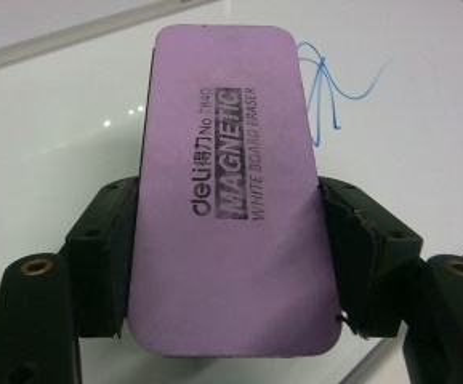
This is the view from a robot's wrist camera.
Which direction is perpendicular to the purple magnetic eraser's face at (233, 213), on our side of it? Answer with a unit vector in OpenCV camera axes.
x=0.14, y=-0.41, z=-0.90
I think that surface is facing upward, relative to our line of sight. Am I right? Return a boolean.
True
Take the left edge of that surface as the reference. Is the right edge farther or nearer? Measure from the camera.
Farther.
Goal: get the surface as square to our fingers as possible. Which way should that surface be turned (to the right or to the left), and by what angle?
Turn it 3° to the left.
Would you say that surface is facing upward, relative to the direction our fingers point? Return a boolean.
True
